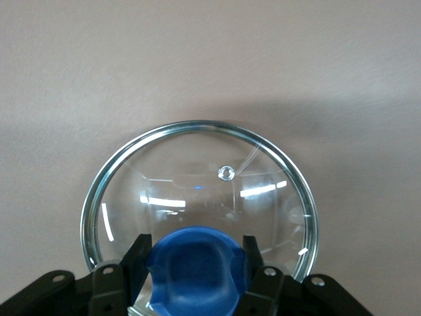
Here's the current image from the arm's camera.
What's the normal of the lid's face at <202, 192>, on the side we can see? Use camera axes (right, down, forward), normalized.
[-0.01, 0.11, -0.99]
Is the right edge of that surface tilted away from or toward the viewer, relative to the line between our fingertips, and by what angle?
0 degrees
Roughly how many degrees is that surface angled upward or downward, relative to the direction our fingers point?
2 degrees down
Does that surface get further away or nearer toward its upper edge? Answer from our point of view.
nearer
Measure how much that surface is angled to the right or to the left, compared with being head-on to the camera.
2 degrees left
